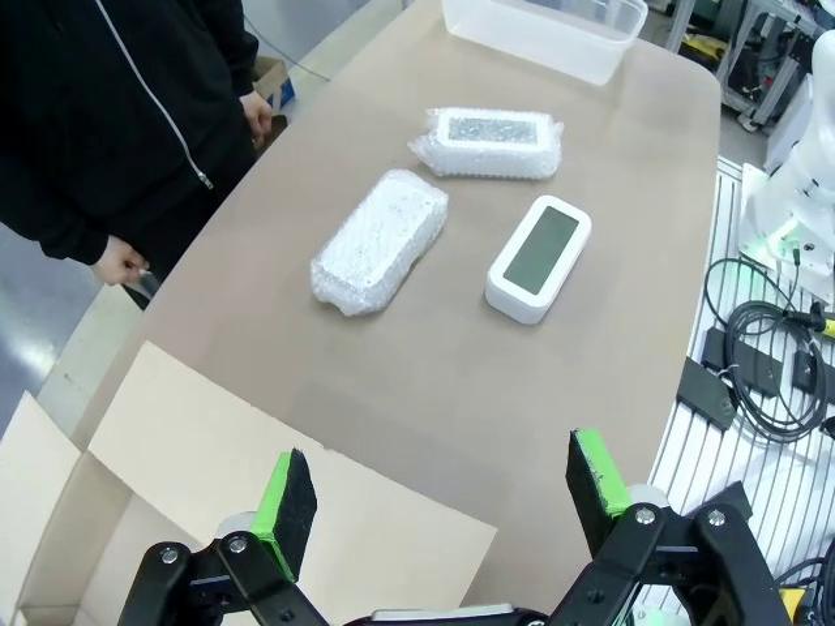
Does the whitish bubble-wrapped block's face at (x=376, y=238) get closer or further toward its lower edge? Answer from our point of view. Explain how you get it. Normal (right, down, forward): [-0.01, -0.39, -0.92]
Result: Closer
